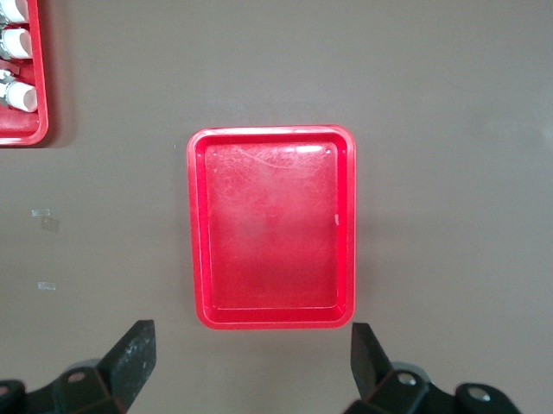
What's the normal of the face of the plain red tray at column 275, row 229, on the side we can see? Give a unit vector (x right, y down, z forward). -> [-0.02, 0.12, -0.99]
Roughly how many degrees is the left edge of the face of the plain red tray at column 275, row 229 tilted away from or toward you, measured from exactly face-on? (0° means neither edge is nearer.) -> away from me by 2 degrees
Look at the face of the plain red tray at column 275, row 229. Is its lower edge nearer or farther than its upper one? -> farther
